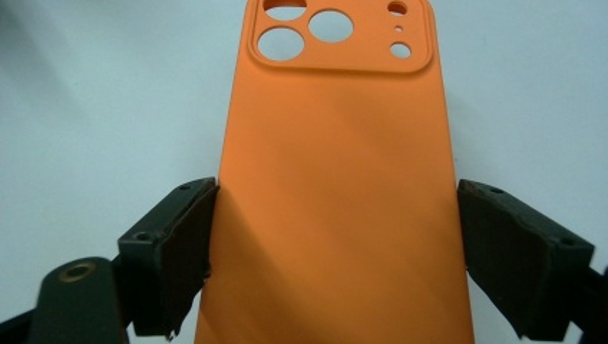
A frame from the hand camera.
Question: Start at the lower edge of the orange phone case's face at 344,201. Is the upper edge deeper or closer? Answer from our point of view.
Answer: deeper

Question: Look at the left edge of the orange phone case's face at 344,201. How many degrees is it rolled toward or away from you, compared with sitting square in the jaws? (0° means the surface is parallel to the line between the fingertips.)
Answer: away by 2°

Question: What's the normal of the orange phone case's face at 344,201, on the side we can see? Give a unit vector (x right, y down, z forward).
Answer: (-0.02, -0.32, -0.95)

